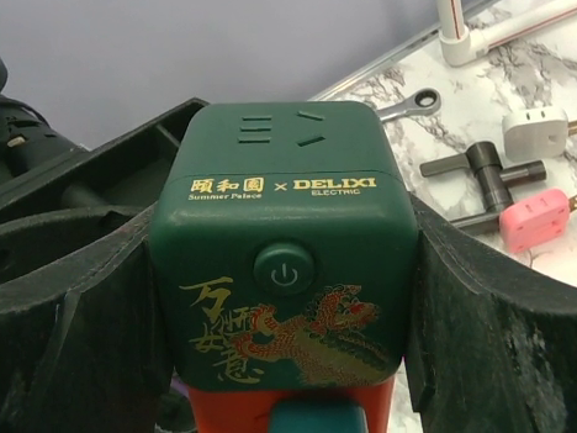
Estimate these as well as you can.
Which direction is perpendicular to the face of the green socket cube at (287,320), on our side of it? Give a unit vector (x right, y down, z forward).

x=0.01, y=0.56, z=-0.83

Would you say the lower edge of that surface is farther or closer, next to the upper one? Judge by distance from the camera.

Farther

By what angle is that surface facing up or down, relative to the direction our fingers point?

Up by 25 deg

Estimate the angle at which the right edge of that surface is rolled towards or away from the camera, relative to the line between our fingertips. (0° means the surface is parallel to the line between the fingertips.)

Away by 2 deg

